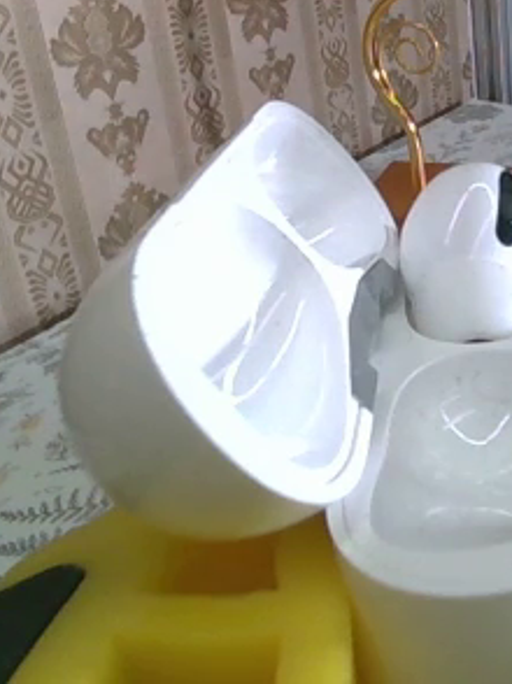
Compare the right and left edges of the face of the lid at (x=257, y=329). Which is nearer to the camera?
left

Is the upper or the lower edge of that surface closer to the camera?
lower

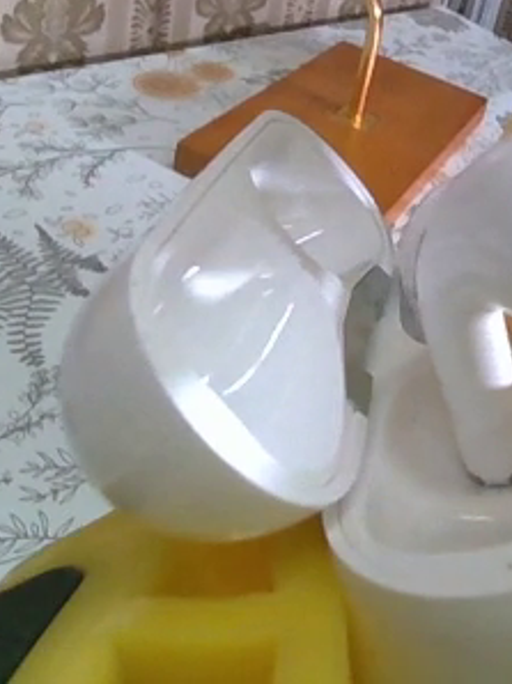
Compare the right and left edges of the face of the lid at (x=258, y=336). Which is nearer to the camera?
left

